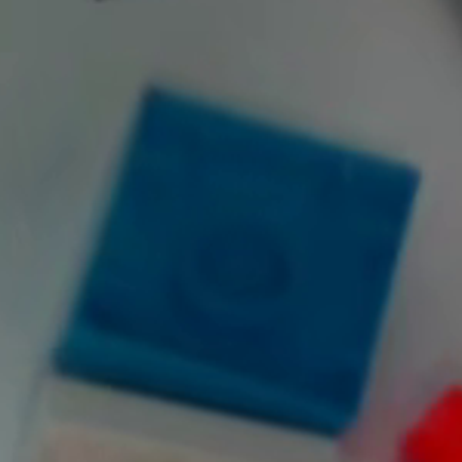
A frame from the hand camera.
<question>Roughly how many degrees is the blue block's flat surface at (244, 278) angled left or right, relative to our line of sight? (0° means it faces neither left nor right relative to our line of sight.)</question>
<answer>Right by 21°</answer>
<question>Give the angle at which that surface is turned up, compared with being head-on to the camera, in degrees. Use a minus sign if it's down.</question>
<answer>25</answer>
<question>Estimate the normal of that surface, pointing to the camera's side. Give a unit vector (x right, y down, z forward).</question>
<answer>(0.32, -0.42, -0.85)</answer>
